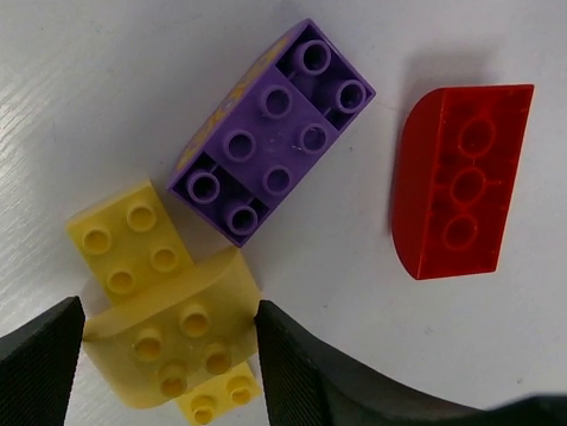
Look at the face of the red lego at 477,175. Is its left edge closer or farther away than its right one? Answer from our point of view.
closer
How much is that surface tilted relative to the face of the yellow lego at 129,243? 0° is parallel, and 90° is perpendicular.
6°
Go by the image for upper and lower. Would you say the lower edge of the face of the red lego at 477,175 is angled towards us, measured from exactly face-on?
no
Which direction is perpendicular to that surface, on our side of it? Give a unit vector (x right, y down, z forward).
[0.28, 0.26, -0.92]
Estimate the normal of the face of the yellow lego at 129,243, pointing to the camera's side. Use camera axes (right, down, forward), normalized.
[0.36, 0.19, -0.91]
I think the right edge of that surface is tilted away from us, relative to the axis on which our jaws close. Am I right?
yes
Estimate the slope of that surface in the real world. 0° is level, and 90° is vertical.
5°
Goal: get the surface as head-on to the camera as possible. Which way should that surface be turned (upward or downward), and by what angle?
turn it 15° up
